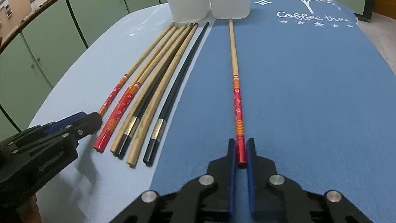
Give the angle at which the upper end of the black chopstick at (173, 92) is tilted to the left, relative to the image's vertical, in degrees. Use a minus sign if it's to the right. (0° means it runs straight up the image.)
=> -23
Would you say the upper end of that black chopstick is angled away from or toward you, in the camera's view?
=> away
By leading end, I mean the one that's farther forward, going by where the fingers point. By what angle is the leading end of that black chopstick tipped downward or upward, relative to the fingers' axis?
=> 32 degrees up
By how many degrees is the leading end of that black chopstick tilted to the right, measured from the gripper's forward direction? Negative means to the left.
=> 4
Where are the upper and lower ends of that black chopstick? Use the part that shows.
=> (208, 22) and (146, 165)
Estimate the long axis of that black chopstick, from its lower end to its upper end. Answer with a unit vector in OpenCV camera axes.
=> [0.21, -0.76, 0.61]
